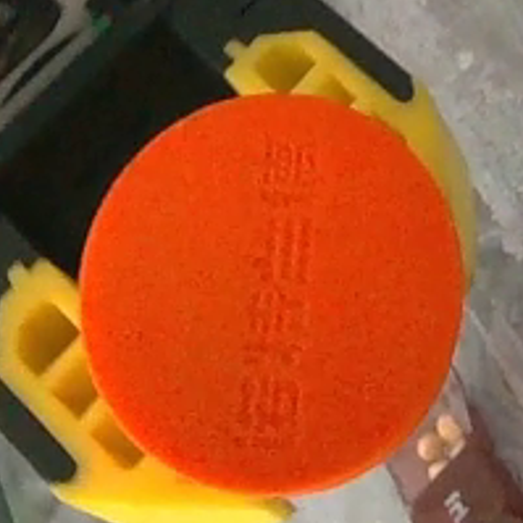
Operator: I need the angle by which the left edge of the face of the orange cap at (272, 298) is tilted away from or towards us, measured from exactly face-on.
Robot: 4 degrees away
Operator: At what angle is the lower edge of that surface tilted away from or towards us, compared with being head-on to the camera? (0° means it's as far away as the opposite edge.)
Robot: 7 degrees towards
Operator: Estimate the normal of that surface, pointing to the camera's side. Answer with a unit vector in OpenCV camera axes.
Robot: (-0.07, -0.15, -0.99)
